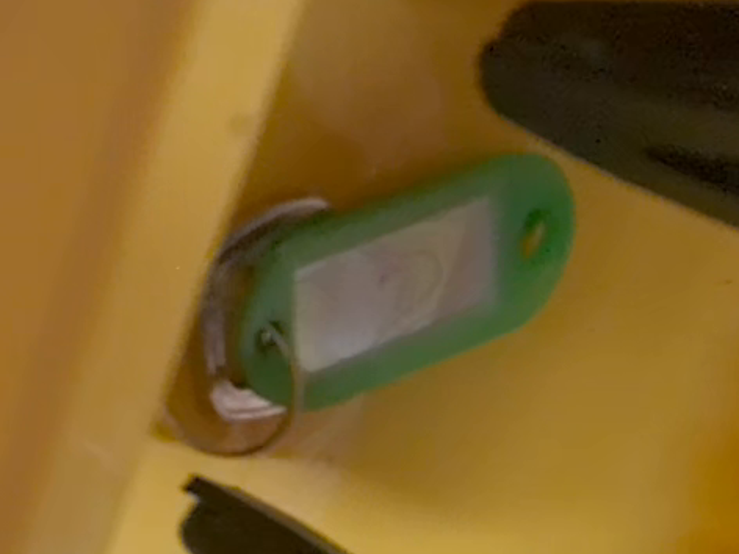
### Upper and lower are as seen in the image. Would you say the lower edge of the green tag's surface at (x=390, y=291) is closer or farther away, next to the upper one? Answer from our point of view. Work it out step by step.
Normal (right, down, forward): (0.61, 0.27, -0.75)
Result: Farther away.

